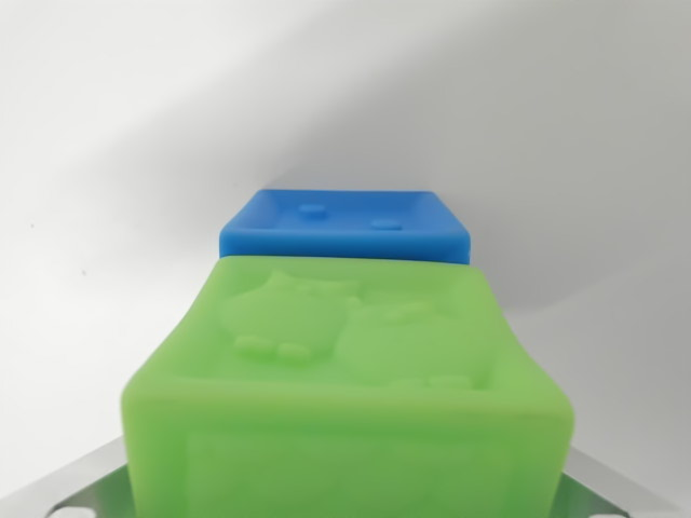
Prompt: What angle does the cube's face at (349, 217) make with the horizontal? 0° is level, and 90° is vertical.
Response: 90°

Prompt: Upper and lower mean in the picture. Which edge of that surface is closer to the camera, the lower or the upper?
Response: lower

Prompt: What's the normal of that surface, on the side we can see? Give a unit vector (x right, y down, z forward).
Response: x=0.02, y=-0.96, z=-0.29

